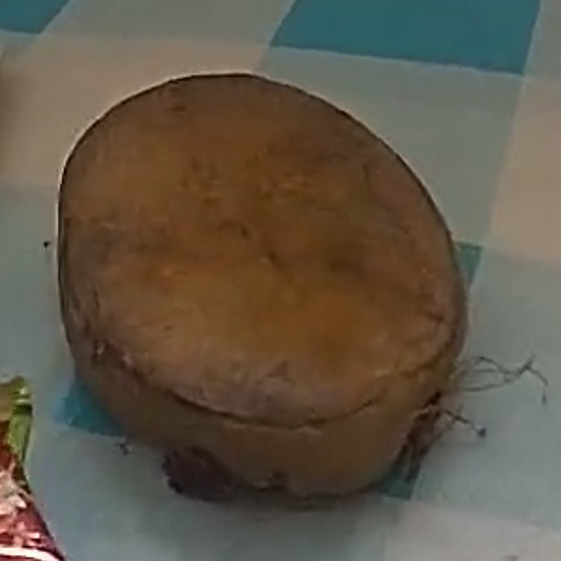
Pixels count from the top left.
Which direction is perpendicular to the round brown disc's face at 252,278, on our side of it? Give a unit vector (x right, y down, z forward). x=0.00, y=-0.76, z=-0.65
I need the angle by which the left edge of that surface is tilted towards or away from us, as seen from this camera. Away by 1°.
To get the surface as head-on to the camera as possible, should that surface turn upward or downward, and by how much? Turn it down by 49°.
